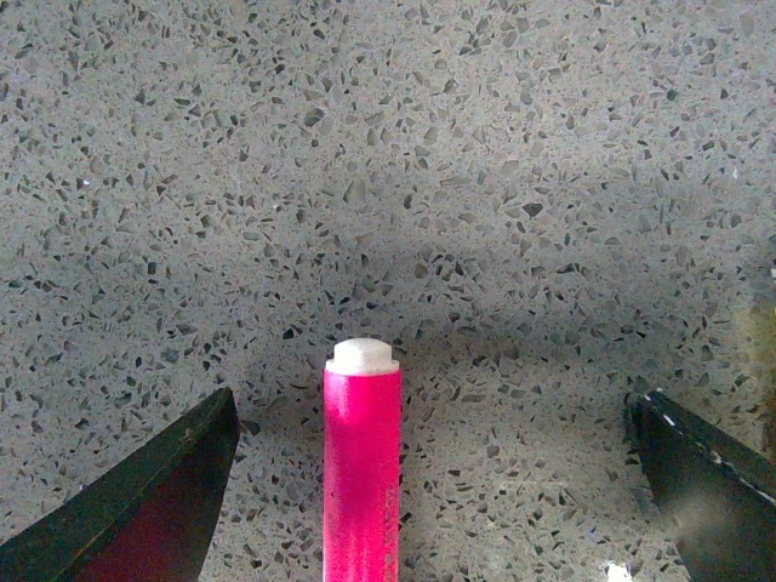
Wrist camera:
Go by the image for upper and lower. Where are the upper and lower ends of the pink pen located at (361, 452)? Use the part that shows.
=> (365, 338) and (356, 581)
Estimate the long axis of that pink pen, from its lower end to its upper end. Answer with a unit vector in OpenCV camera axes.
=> [0.04, -1.00, -0.01]
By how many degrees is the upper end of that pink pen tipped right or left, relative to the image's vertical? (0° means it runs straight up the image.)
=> Right by 2 degrees
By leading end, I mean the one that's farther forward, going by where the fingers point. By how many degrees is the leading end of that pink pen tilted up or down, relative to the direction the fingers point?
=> Up by 61 degrees
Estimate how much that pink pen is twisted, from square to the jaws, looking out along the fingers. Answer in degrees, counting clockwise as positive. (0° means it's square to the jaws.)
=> 1
